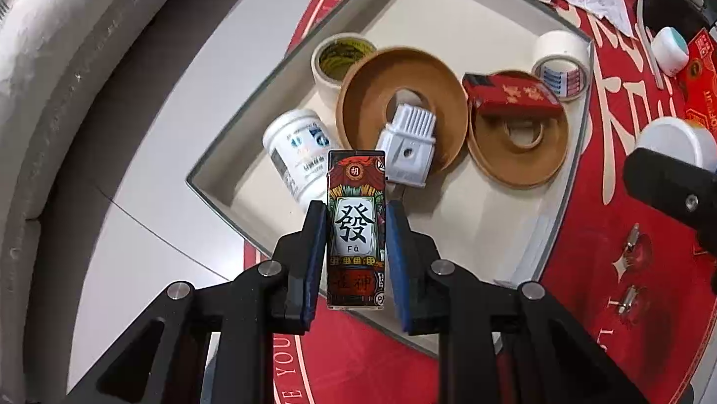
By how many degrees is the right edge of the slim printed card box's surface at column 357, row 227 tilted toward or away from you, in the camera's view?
Away from me by 1 degree.
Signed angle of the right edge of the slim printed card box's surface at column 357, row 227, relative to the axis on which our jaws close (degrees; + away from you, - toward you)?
-1
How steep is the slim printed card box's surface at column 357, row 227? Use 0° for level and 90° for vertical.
3 degrees.
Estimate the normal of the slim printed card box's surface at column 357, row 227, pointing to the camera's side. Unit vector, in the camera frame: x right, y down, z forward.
(0.01, -0.13, -0.99)
